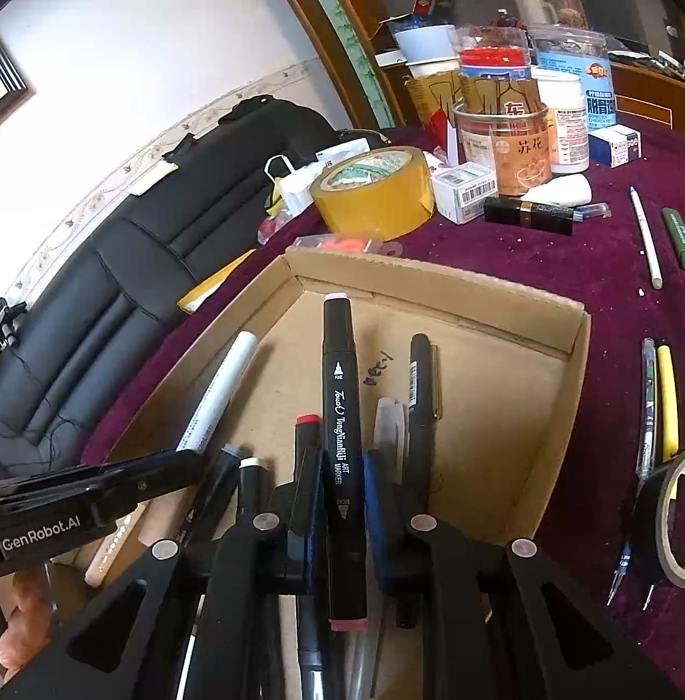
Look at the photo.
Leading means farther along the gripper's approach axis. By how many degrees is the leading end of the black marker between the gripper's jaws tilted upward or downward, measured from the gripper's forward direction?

upward by 47 deg

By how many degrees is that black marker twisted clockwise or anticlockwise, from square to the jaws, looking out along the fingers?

anticlockwise by 3 deg

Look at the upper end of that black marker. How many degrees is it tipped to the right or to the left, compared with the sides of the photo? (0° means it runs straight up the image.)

to the left by 2 deg

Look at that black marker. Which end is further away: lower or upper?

the upper end

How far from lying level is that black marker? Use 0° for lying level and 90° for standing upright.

7 deg

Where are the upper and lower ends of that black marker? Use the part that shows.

336,293 and 349,629

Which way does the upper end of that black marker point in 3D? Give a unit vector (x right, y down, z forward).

[-0.04, -0.85, 0.53]

